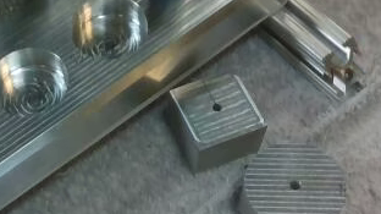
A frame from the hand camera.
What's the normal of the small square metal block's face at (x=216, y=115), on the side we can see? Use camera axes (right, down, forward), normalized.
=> x=0.06, y=-0.51, z=-0.86
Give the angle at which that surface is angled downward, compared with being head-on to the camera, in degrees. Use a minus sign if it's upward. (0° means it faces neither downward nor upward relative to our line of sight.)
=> -30
